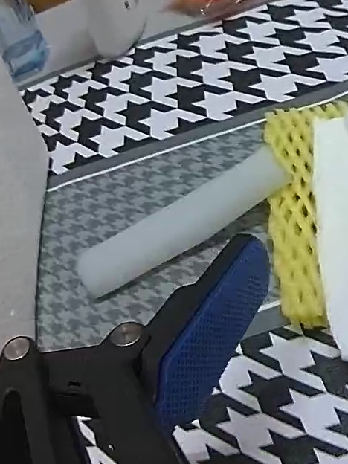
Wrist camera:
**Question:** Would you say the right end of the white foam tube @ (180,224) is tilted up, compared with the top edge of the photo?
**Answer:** Yes

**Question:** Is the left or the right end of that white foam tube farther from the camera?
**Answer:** The left end

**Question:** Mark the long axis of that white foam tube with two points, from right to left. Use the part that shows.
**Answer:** (281,164) and (84,284)

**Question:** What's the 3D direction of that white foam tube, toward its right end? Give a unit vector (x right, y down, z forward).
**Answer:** (0.84, -0.50, -0.21)

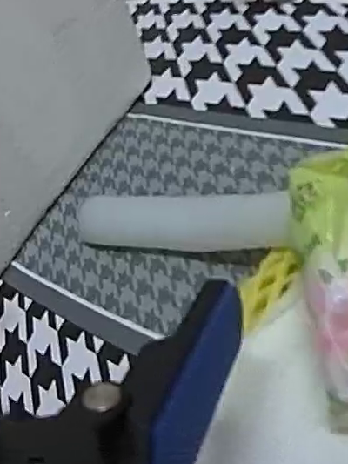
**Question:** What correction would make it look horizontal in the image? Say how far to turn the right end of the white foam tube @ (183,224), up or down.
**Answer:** 0 degrees

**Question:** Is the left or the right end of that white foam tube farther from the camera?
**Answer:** The left end

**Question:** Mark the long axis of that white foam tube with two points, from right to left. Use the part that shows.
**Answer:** (289,224) and (77,223)

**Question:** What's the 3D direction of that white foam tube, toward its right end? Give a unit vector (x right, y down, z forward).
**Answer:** (0.80, 0.00, -0.60)

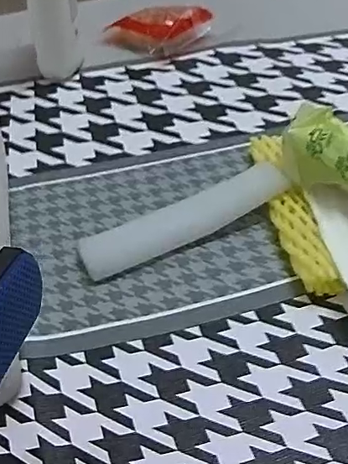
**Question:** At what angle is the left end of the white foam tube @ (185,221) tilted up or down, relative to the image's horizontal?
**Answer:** 25 degrees down

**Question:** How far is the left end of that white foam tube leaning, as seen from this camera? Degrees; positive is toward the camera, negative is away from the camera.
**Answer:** 14

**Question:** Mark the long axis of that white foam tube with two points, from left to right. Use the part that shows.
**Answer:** (84,267) and (284,172)

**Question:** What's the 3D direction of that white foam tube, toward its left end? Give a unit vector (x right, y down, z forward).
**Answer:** (-0.88, 0.43, -0.20)

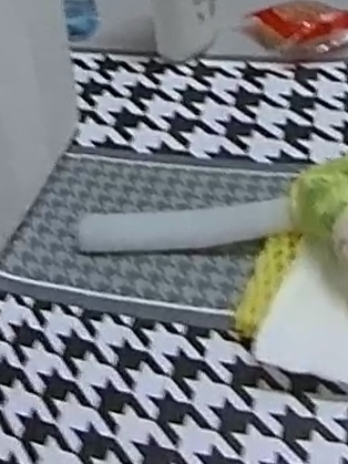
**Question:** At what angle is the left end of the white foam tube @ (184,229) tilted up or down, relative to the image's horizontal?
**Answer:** 5 degrees down

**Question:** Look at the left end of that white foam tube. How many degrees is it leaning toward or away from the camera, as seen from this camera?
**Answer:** 8 degrees away from the camera

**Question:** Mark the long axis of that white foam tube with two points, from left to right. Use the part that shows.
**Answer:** (77,236) and (290,218)

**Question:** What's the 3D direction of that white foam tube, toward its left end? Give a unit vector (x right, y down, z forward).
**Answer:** (-0.99, 0.08, 0.15)

